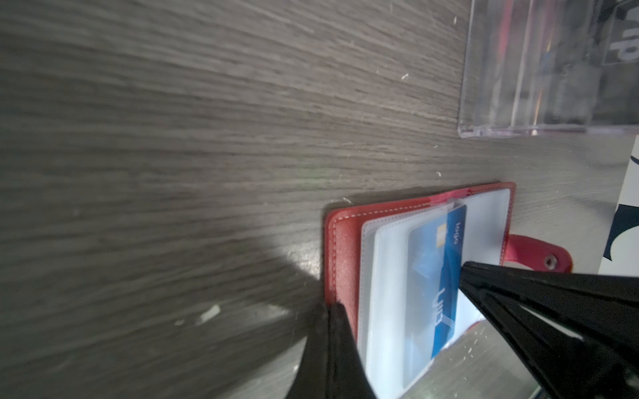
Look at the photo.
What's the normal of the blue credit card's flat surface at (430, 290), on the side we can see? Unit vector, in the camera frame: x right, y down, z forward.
x=0.47, y=0.20, z=-0.86
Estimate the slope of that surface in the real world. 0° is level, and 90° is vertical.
1°
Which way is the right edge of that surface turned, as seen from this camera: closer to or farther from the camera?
farther
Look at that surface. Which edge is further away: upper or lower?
lower
